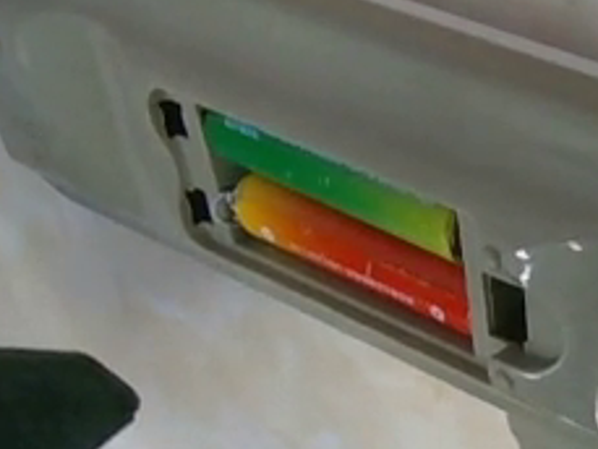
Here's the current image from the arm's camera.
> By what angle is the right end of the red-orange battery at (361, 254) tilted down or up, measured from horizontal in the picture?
down by 25 deg
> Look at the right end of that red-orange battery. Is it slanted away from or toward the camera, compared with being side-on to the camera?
toward
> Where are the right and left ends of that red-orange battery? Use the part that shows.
(480, 310) and (232, 193)
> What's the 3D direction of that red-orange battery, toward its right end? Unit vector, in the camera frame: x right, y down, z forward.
[0.64, 0.30, -0.71]
